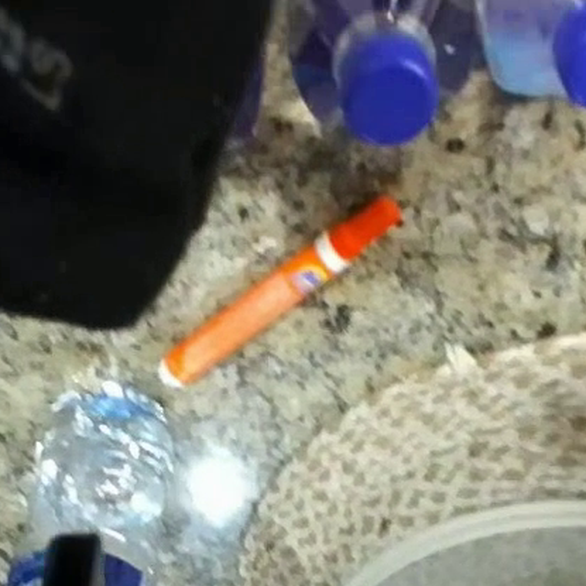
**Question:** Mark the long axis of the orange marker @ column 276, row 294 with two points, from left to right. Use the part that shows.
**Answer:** column 163, row 381 and column 395, row 203

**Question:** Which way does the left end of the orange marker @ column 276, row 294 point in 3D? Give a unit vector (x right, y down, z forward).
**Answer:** [-0.74, 0.55, 0.40]

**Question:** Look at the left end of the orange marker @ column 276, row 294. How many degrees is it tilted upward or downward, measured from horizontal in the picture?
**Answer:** 37° down

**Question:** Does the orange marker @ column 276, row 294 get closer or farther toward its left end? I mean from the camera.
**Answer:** farther

